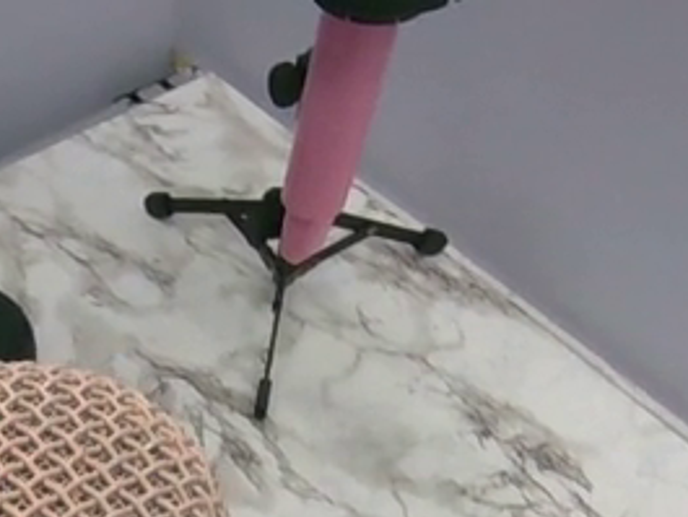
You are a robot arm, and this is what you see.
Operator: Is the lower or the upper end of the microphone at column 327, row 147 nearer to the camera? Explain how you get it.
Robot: Ends: lower column 295, row 264; upper column 362, row 17
Axis, upper to lower (right, down, forward): [-0.21, 0.72, 0.66]
Result: Upper.
